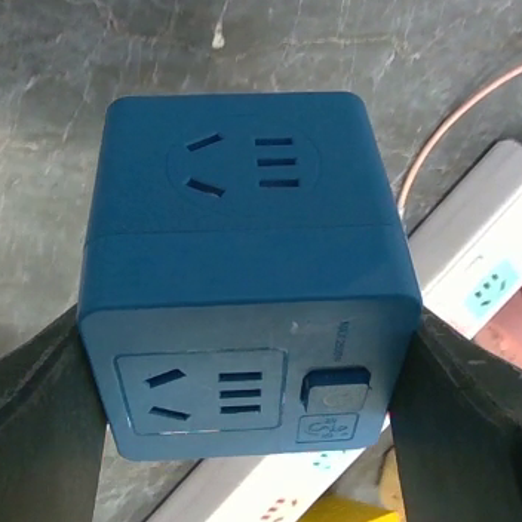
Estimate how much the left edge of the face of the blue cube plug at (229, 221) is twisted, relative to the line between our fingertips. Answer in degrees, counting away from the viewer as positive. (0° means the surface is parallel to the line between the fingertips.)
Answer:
-1
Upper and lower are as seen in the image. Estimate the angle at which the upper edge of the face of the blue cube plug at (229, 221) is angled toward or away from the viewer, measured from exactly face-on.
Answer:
Away by 43°
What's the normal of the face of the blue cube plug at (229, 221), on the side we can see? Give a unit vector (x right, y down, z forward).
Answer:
x=0.02, y=-0.63, z=-0.78
